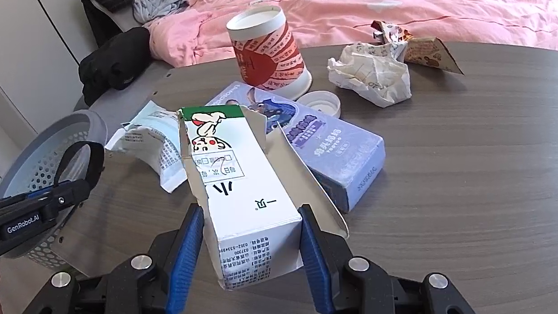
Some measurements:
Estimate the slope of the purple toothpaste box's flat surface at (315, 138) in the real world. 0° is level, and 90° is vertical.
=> 1 deg
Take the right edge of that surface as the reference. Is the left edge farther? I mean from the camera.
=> yes
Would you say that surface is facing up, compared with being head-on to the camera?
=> yes
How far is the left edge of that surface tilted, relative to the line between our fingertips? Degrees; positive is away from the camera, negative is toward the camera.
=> 19
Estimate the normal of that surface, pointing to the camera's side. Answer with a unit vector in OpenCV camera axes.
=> x=-0.25, y=-0.62, z=-0.74
